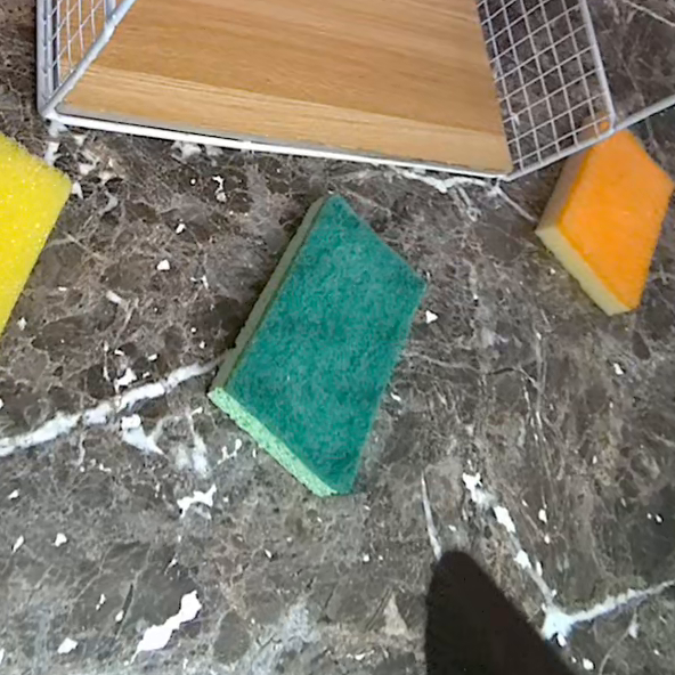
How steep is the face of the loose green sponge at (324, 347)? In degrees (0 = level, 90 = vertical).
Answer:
1°.
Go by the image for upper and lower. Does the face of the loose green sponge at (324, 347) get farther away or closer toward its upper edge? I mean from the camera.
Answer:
Farther away.
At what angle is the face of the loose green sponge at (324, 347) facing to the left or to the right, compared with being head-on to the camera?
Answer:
To the right by 37°.
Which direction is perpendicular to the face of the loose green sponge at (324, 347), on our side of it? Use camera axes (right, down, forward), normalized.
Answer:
(0.60, -0.19, -0.78)
